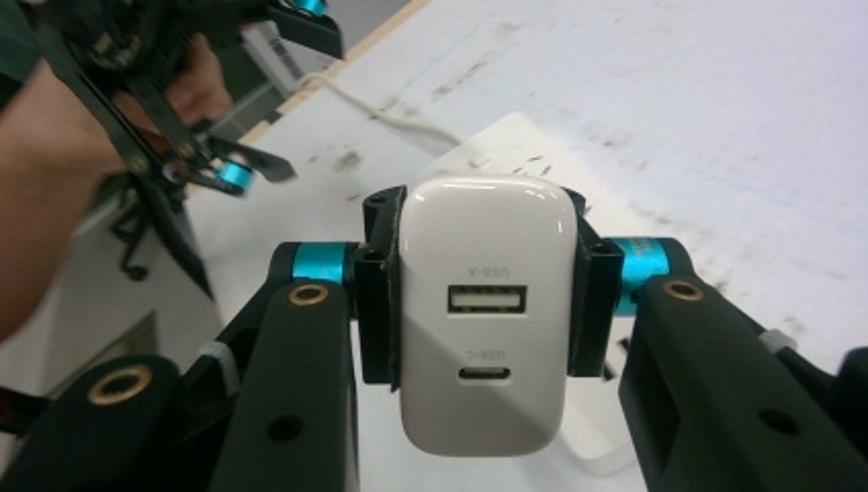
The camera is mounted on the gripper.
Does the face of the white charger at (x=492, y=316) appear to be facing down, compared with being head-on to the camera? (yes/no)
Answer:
yes
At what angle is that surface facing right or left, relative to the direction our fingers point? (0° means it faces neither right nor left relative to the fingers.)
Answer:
left by 2°
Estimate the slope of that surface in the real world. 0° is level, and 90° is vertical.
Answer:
53°
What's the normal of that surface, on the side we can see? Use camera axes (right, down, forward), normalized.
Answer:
[-0.03, 0.18, -0.98]
